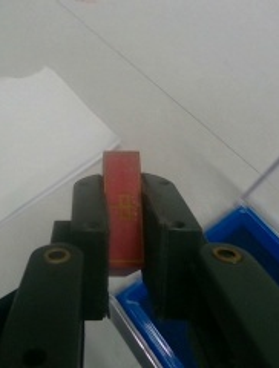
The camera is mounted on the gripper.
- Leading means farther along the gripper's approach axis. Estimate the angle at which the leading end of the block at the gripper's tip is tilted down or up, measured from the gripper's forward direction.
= 47 degrees up
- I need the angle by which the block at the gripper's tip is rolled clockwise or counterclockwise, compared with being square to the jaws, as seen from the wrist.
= 0 degrees
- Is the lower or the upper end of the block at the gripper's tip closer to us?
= lower
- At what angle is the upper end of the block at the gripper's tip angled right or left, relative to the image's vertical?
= 2 degrees left
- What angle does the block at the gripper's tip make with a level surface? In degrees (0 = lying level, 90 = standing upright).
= 4 degrees
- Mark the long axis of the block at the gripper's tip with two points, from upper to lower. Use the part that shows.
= (121, 150) and (126, 275)
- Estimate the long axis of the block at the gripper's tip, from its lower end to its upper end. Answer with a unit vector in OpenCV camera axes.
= x=-0.06, y=-0.91, z=0.41
